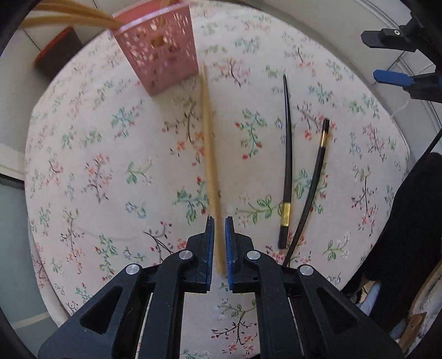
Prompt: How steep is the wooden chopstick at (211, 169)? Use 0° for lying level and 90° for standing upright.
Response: 0 deg

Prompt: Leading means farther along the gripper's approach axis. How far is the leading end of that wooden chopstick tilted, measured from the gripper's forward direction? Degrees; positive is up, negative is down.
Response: 63

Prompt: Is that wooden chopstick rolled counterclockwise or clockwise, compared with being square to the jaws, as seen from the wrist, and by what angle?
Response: counterclockwise by 7 deg

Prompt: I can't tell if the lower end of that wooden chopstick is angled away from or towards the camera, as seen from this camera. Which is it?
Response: towards the camera

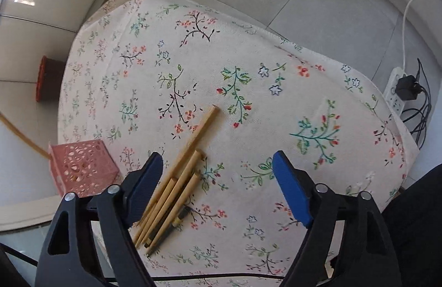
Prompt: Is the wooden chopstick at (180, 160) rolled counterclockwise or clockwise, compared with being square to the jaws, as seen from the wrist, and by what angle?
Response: clockwise by 34 deg

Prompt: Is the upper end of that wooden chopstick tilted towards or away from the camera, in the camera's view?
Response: towards the camera

